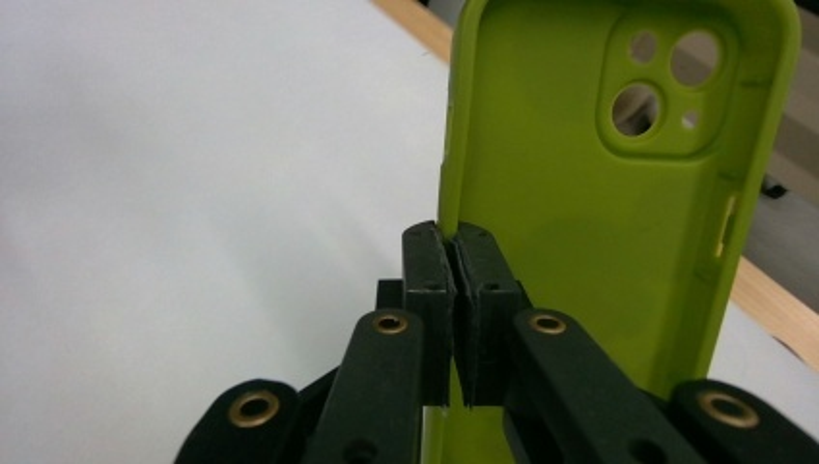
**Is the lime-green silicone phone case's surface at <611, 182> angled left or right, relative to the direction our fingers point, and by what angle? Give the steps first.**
Normal (right, down, forward): x=0.00, y=0.19, z=-0.98
Fingers: x=-0.01, y=-0.30, z=0.95
Result: 1 degree left

